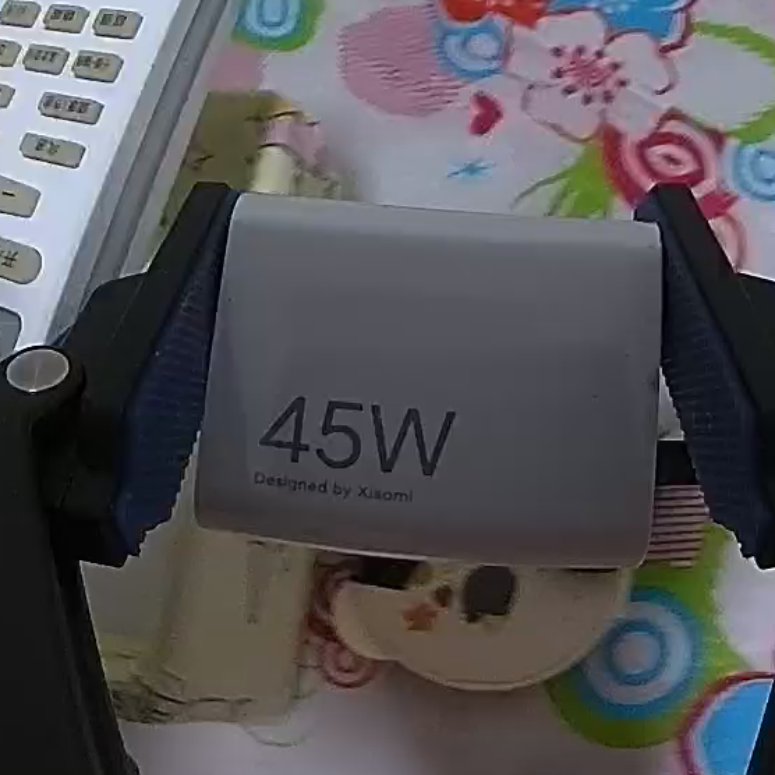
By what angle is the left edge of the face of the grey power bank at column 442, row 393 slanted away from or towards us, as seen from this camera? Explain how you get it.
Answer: Normal (right, down, forward): (-0.15, -0.03, -0.99)
Result: Away from us by 5°
